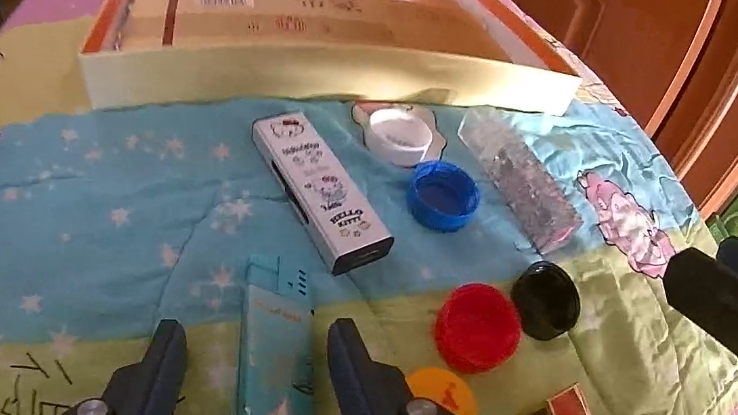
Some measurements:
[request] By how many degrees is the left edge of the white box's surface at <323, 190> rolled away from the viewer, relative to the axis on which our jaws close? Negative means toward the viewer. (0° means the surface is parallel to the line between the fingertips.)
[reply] -1
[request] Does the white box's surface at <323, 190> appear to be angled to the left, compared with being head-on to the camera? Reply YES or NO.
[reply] NO
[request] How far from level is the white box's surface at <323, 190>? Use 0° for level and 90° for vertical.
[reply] 1 degree
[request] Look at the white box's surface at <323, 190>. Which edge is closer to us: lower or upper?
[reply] the lower edge
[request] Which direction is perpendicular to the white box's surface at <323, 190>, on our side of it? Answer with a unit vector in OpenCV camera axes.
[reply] x=0.24, y=-0.64, z=-0.73
